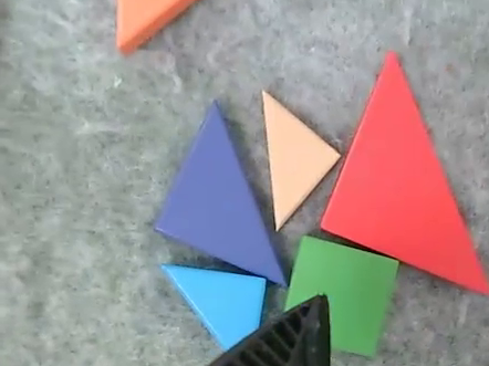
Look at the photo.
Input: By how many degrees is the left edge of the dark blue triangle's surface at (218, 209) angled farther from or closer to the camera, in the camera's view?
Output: farther by 4°
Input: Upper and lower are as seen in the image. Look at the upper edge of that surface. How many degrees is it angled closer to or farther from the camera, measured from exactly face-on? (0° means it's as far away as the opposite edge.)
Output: farther by 3°
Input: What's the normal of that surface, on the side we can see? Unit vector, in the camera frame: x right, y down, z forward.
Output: [-0.02, -0.11, -0.99]
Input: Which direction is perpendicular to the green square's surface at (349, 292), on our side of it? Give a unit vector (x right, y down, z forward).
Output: [-0.04, -0.09, -1.00]
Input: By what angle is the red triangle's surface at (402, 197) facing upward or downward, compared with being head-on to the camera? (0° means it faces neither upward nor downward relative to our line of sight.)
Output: up by 5°
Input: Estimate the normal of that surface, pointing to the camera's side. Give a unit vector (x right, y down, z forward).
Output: [0.01, -0.12, -0.99]
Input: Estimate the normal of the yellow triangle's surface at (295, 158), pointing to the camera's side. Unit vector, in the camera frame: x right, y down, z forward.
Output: [-0.07, -0.10, -0.99]
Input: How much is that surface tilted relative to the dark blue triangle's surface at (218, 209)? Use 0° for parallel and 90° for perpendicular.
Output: 3°
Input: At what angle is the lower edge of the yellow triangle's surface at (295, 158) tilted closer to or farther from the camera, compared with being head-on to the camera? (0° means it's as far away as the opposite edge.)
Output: closer by 8°
